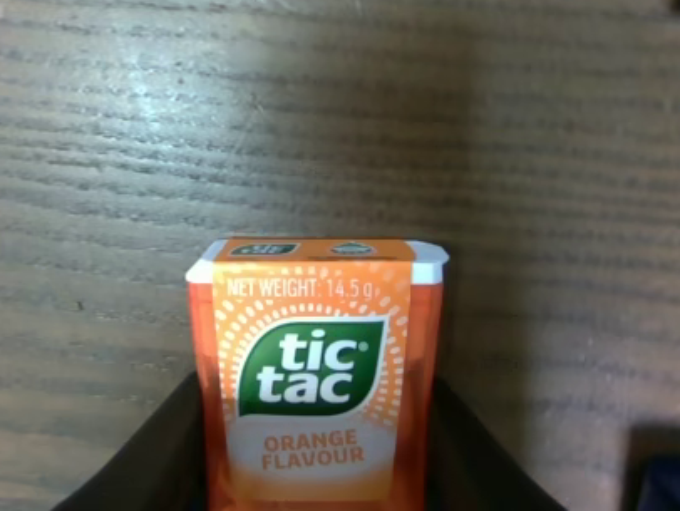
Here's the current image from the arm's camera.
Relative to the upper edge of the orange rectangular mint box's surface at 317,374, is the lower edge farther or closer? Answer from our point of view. farther
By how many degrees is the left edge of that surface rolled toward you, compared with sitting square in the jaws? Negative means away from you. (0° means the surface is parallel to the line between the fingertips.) 5
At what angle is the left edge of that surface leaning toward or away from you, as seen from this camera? toward by 2 deg
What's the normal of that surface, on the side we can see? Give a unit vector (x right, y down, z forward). (0.08, 0.22, -0.97)
